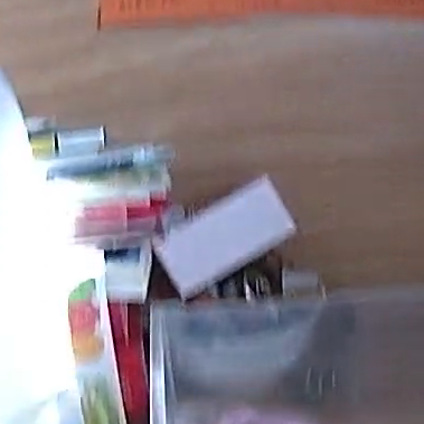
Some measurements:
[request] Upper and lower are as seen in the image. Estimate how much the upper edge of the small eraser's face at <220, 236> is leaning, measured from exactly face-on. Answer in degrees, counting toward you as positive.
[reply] 6
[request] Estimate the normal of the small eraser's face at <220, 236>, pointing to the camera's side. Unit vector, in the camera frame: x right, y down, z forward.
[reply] [0.03, 0.08, -1.00]
